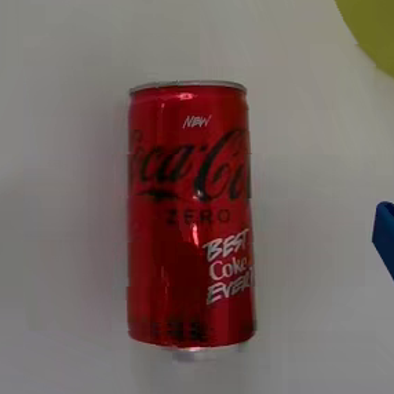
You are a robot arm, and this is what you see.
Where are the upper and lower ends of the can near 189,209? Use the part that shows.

189,81 and 190,352

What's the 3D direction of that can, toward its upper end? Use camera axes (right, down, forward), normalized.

[0.00, -1.00, -0.04]

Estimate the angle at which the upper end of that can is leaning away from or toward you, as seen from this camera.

Toward by 4°.

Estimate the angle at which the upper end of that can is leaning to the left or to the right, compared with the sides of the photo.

0°.

